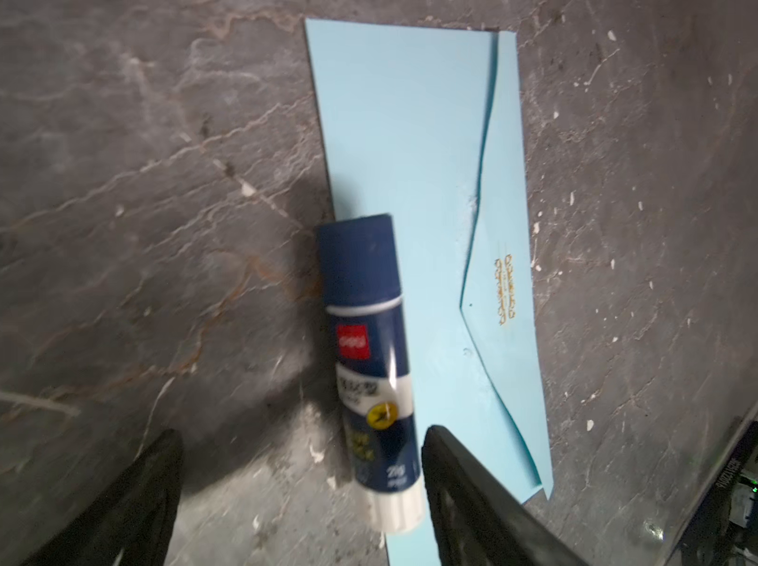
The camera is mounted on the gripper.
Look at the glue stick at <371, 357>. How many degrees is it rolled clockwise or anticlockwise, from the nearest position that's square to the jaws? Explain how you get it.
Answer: Ends: upper <355, 218>; lower <392, 533>
Axis, lower to upper (right, down, forward): (-0.11, -0.97, -0.20)
Fingers: (-0.21, -0.49, 0.85)
Result: 9 deg anticlockwise
